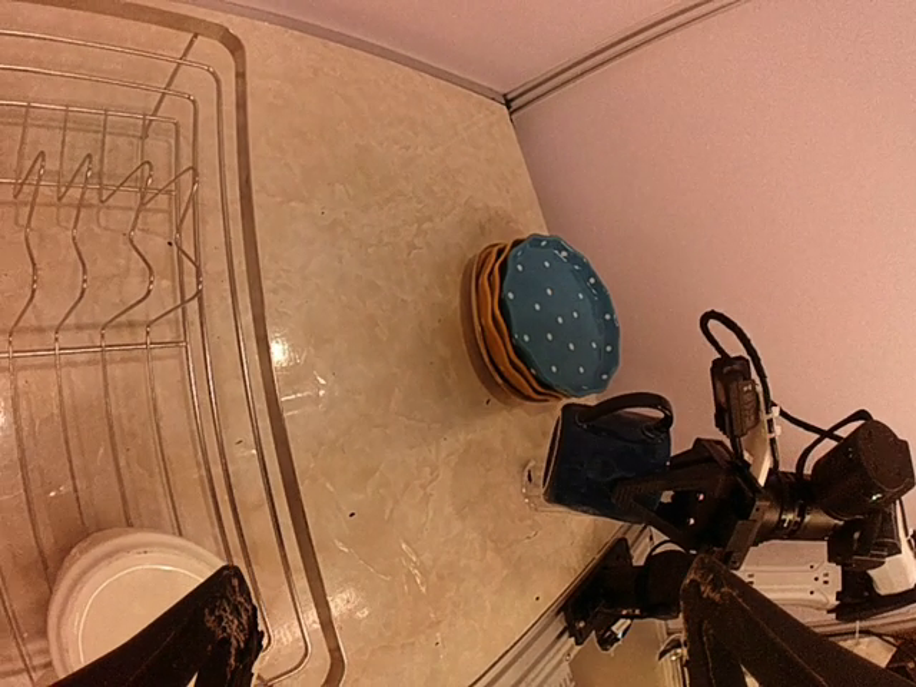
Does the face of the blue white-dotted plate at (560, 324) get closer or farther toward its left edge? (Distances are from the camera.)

Closer.

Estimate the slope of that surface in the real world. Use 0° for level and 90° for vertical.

11 deg.

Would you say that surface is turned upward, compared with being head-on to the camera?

Yes.

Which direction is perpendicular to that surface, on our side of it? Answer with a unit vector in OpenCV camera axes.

(0.60, -0.29, -0.75)

